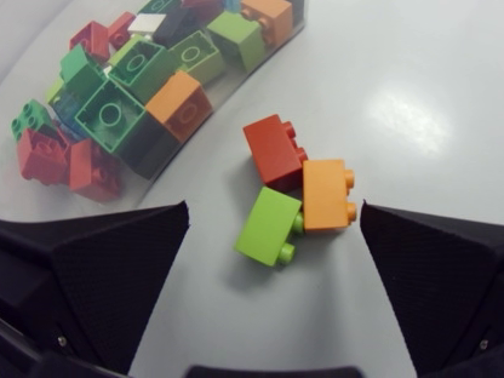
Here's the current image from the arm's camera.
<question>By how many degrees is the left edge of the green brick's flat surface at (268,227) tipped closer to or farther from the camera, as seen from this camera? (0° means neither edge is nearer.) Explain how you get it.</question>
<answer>Normal (right, down, forward): x=-0.19, y=-0.24, z=-0.95
Result: 8° farther from the camera</answer>
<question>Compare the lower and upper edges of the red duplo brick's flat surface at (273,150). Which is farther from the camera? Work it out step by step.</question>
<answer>Normal (right, down, forward): x=-0.19, y=-0.24, z=-0.95
Result: the upper edge</answer>
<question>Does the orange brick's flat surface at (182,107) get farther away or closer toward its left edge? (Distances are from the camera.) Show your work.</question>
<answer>Normal (right, down, forward): x=0.76, y=0.62, z=-0.22
Result: closer</answer>
